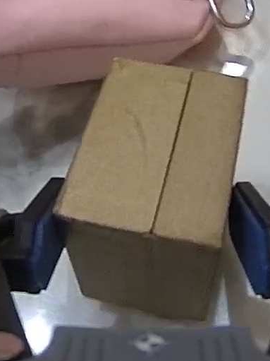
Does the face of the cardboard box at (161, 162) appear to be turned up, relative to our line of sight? yes
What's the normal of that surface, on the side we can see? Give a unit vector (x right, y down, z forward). x=-0.05, y=-0.47, z=-0.88
